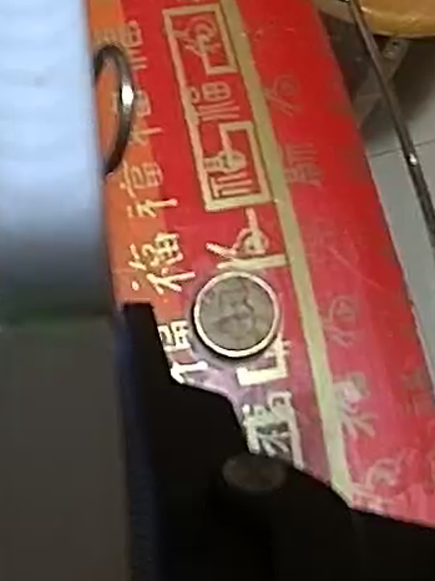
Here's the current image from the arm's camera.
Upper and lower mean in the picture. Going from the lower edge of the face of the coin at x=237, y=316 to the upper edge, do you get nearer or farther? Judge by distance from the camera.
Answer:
farther
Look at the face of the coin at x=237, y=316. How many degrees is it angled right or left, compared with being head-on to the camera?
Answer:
right by 8°
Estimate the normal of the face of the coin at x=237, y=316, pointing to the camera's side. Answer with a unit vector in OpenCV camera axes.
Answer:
(0.10, -0.26, -0.96)
